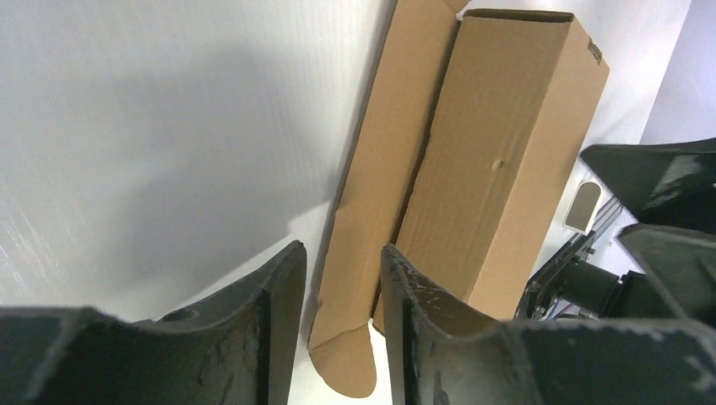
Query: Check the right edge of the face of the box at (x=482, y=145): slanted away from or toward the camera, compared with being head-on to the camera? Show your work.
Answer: Normal (right, down, forward): x=-0.63, y=0.03, z=-0.77
Result: Toward the camera
